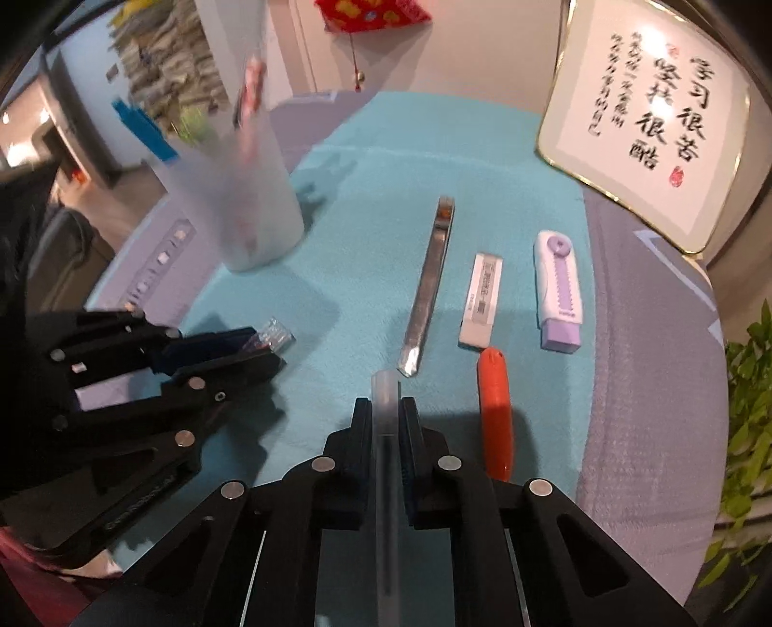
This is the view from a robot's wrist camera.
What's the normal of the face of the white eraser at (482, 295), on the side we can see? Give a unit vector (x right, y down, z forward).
(-0.10, -0.48, -0.87)

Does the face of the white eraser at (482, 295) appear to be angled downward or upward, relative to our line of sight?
Upward

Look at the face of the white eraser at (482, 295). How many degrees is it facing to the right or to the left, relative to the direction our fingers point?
To the left by 8°

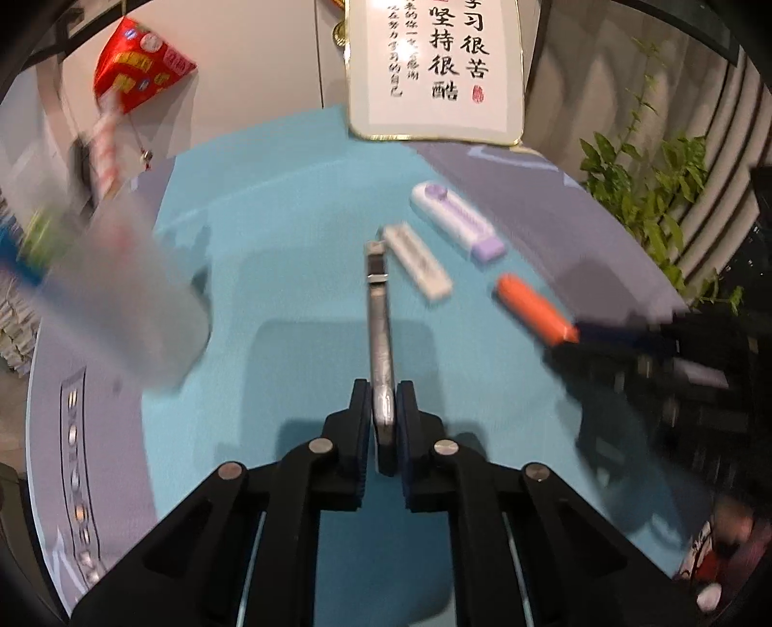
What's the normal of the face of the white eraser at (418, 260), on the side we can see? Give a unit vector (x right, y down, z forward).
(0.03, -0.52, -0.85)

